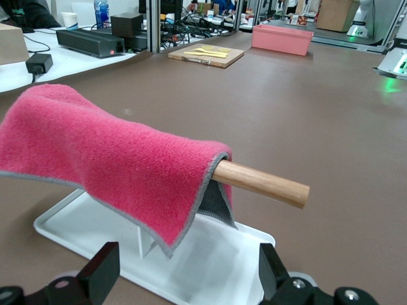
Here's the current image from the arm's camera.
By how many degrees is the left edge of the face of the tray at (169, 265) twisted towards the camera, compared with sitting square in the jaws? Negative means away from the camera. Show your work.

Normal (right, down, forward): (0.08, -0.84, -0.53)
Line between the fingertips: (1.00, -0.02, -0.01)
Result: 6

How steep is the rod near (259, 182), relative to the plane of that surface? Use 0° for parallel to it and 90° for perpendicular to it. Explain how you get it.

Ends: left (214, 167); right (307, 199)
Axis, right to left (right, down, forward): (-0.92, -0.30, 0.26)
Other normal: (0.08, -0.84, -0.53)
Result: 2 degrees

